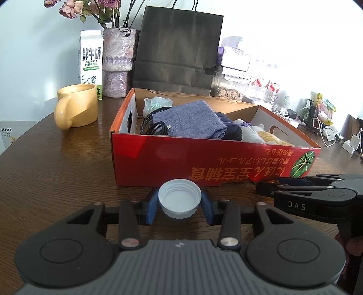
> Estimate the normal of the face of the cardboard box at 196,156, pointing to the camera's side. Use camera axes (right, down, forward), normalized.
x=0.16, y=0.56, z=-0.81
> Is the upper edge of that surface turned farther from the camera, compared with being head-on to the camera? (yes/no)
no
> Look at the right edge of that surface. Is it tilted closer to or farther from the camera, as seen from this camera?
farther from the camera
